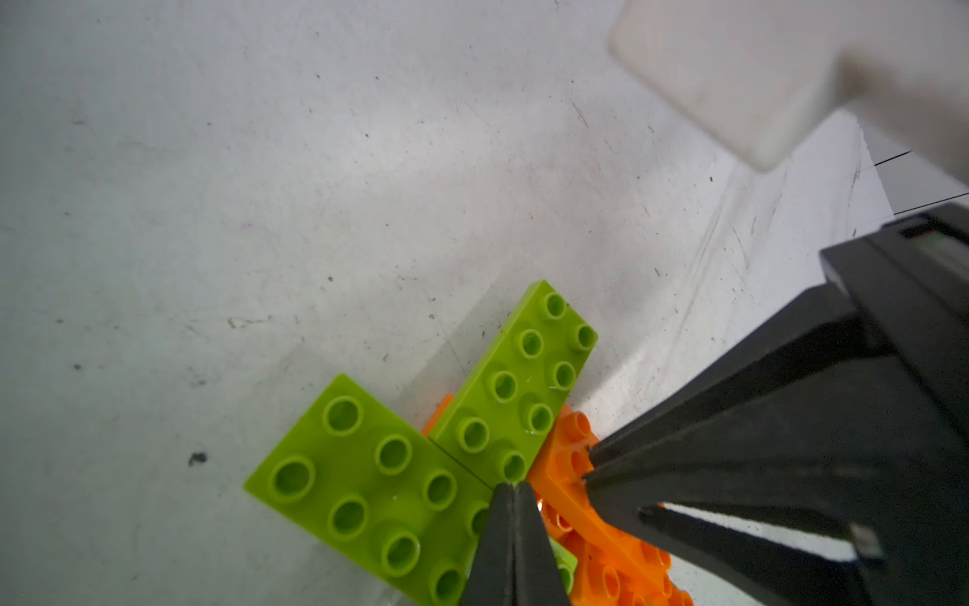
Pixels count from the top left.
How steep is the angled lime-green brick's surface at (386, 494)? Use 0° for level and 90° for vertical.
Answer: 1 degree
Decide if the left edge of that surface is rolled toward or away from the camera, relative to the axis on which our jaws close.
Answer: Toward
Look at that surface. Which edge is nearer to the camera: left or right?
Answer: Left
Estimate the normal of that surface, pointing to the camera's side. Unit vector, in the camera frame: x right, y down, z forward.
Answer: (0.42, -0.17, -0.89)
